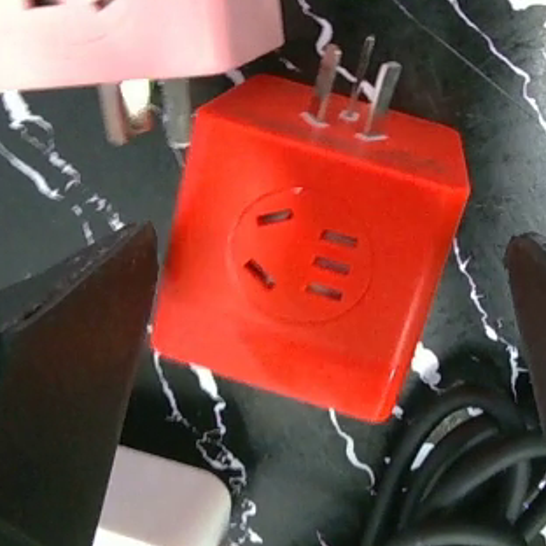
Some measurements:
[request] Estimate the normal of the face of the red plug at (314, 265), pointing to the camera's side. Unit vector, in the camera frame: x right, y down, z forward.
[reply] (-0.23, 0.39, -0.89)
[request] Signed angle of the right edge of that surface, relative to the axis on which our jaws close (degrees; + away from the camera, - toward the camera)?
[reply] -8
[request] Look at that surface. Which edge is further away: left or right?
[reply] the left edge
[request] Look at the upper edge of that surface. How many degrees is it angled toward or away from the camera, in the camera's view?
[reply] 23 deg toward the camera
